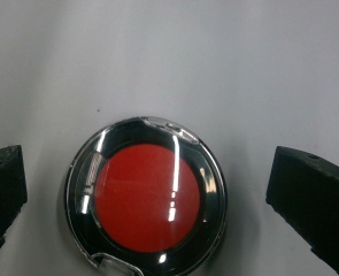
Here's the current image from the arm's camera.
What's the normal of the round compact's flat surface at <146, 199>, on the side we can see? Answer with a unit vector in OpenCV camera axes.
(0.20, -0.26, -0.94)

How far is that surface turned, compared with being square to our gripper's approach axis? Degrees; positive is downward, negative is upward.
-33

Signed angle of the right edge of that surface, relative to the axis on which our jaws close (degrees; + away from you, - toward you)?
2

